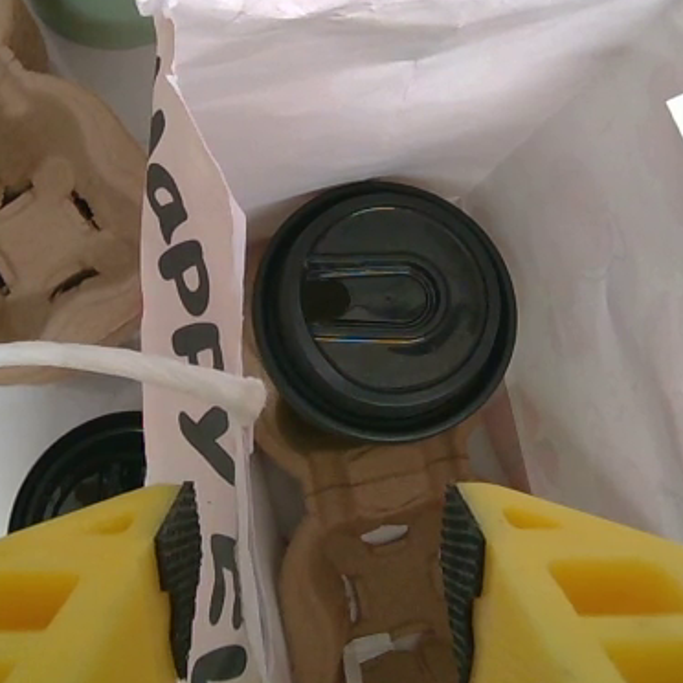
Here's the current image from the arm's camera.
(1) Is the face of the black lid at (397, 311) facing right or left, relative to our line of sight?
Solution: Right
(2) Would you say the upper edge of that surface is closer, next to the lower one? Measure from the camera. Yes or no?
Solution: No
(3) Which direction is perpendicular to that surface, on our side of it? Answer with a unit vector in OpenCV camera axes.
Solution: (0.17, -0.11, -0.98)
